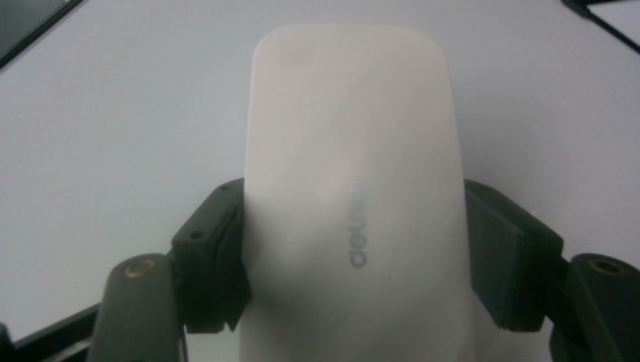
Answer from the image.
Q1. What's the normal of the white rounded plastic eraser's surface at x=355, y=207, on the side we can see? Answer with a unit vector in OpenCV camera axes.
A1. (0.02, -0.25, -0.97)

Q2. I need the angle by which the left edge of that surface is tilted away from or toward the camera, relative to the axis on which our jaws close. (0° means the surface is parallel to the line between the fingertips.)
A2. toward the camera by 1 degree

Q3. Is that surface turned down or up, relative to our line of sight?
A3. up

